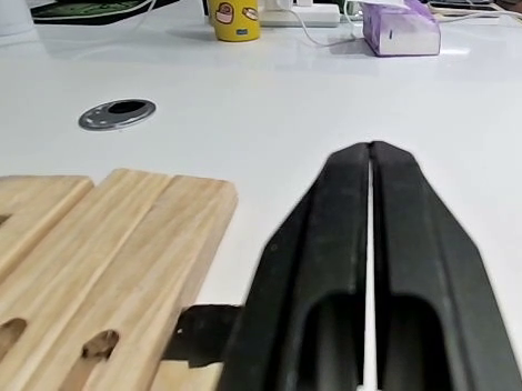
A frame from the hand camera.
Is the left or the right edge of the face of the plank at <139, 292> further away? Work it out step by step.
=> Normal (right, down, forward): (-0.09, -0.76, -0.65)
Result: Left.
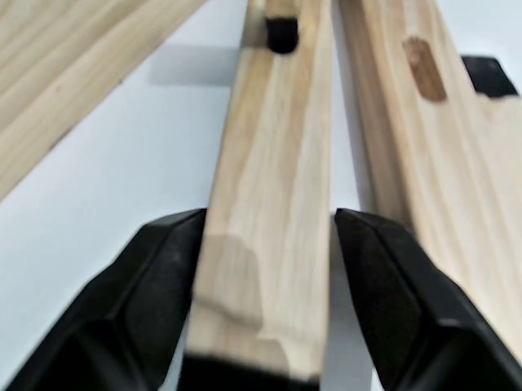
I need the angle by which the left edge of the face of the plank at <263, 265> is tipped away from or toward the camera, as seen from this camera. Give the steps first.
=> Normal (right, down, forward): (-0.05, -0.43, -0.90)
Result: Away by 2°.
